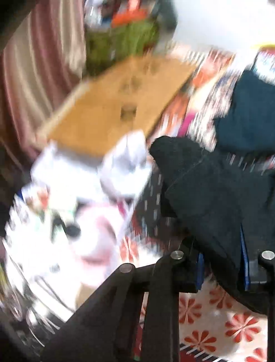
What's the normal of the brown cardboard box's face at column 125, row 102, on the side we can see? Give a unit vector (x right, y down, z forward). x=-0.22, y=-0.48, z=-0.85
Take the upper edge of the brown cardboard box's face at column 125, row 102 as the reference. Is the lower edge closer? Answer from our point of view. yes
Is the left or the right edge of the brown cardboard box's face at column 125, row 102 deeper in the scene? the left edge
